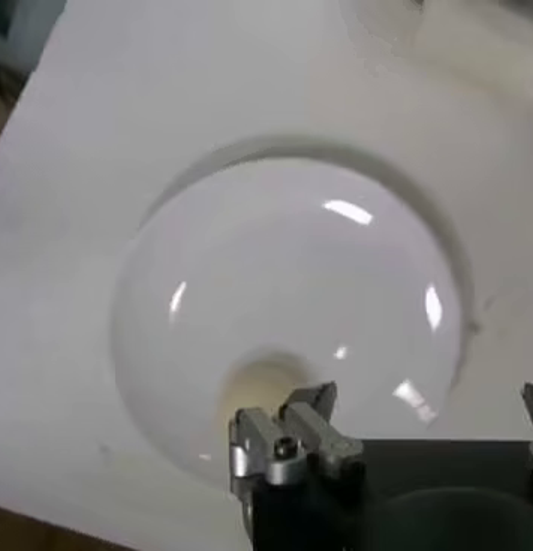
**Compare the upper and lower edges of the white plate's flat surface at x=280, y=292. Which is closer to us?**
upper

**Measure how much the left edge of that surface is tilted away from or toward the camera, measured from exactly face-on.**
4 degrees away

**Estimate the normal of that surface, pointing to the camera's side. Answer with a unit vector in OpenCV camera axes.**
x=-0.10, y=0.16, z=-0.98

